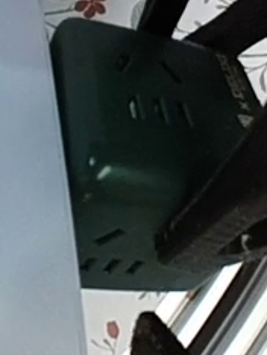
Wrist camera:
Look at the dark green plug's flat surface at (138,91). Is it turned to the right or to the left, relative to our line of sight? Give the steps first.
Normal (right, down, forward): [0.37, -0.56, -0.74]
Result: right
